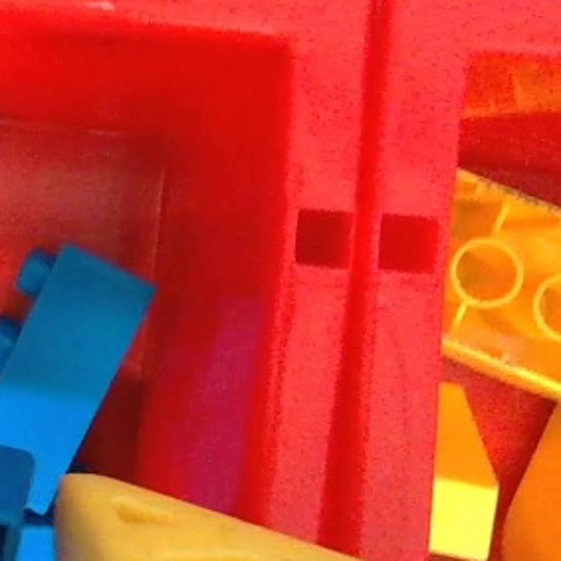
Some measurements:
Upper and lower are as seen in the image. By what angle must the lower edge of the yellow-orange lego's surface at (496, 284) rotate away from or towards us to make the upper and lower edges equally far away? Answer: Turn it towards us by 5°.
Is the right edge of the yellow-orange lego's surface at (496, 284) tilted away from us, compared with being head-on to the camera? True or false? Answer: True.
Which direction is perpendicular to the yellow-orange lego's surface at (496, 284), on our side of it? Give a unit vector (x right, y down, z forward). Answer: [0.23, 0.09, -0.97]
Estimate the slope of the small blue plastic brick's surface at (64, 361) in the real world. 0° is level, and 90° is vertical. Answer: 1°.
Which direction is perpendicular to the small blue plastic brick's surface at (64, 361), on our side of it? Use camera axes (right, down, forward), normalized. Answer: [0.31, 0.03, -0.95]
